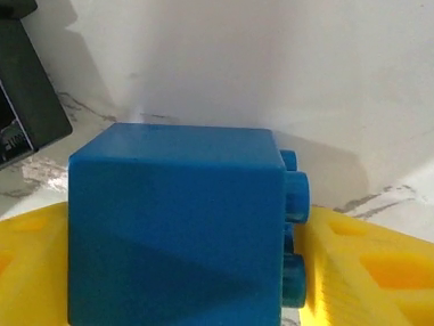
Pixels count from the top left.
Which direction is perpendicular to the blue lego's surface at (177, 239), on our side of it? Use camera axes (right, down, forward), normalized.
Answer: [-0.02, 0.23, -0.97]
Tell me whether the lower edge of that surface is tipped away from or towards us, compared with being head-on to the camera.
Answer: away from us
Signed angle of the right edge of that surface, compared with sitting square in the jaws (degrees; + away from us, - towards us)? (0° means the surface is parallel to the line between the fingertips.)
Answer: -4
